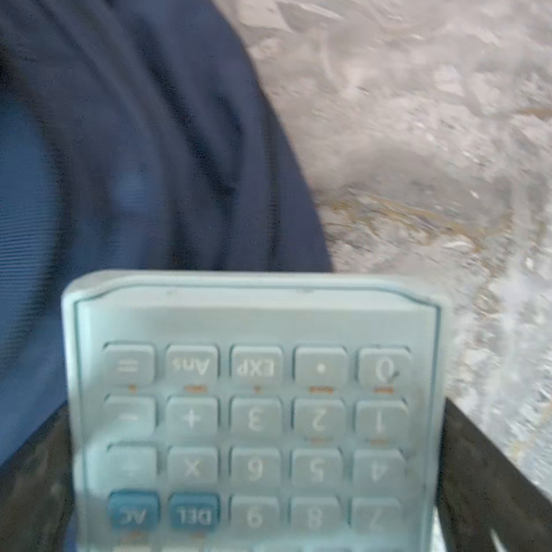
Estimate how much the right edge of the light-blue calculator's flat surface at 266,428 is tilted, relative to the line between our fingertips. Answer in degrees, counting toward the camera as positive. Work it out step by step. Normal (right, down, forward): x=0.07, y=0.29, z=-0.95
Line between the fingertips: x=1.00, y=-0.01, z=0.07
Result: 0
